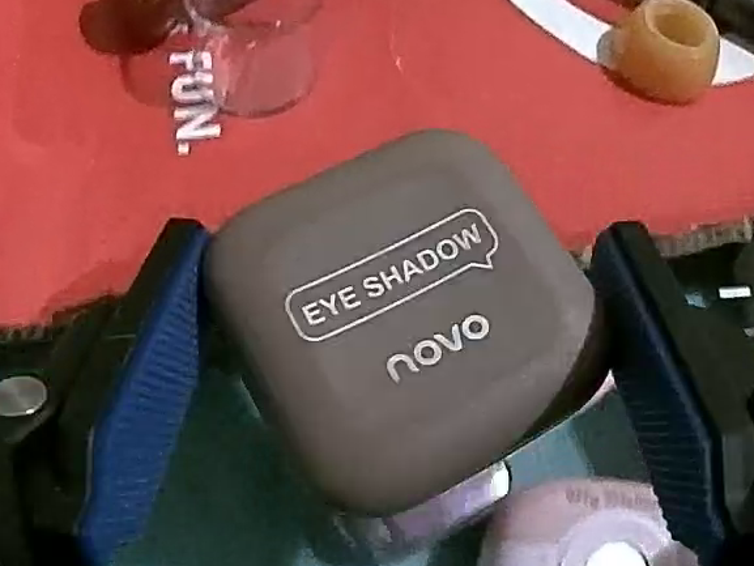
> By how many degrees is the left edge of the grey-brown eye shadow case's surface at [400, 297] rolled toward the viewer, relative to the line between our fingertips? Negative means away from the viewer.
3
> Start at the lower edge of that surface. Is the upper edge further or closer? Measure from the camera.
Further.
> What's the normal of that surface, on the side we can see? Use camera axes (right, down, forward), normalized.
x=0.04, y=-0.34, z=-0.94
